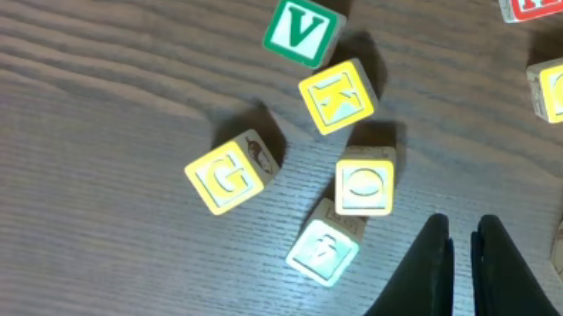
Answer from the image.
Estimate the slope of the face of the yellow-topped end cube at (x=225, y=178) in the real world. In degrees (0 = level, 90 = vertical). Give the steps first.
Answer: Normal (right, down, forward): [-0.25, 0.25, -0.94]
Up: [-0.26, 0.25, -0.93]
Result: 1 degree.
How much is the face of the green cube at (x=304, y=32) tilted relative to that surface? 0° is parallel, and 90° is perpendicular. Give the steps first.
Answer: Normal (right, down, forward): [-0.25, 0.25, -0.94]
Other normal: [-0.25, 0.25, -0.94]
Result: 0 degrees.
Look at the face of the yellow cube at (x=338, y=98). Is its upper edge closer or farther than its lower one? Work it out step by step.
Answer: Normal (right, down, forward): [-0.25, 0.27, -0.93]
Result: Closer.
